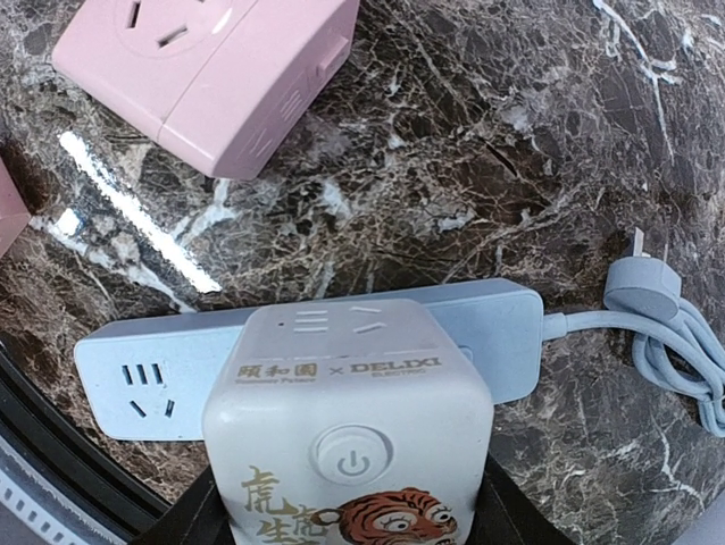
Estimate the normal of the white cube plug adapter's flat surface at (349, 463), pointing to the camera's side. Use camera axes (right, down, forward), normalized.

[0.12, 0.20, -0.97]

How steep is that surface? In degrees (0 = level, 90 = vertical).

1 deg

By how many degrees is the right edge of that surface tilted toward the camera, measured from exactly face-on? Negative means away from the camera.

-6

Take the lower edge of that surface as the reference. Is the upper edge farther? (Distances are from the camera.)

no

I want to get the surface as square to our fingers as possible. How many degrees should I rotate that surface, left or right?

turn it 6 deg left

